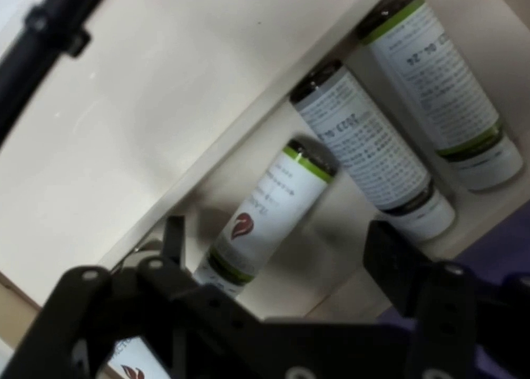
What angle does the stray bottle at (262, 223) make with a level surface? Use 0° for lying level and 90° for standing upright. 4°
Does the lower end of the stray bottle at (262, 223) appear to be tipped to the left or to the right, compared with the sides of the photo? left
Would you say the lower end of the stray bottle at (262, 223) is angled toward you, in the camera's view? no
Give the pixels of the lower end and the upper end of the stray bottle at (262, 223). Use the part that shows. (208, 290) and (316, 155)
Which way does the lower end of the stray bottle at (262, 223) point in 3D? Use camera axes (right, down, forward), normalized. x=-0.61, y=0.79, z=0.09
